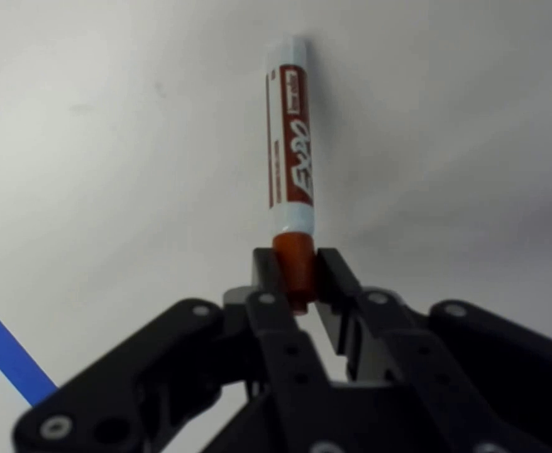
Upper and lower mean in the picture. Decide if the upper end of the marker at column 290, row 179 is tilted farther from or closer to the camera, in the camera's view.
Farther
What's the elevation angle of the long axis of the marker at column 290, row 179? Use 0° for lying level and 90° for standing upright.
40 degrees
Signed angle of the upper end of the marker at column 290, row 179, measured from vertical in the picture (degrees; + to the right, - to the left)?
-4
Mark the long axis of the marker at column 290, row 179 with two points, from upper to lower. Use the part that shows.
column 280, row 37 and column 298, row 314
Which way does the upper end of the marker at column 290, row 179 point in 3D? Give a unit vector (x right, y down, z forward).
[-0.04, -0.90, 0.42]
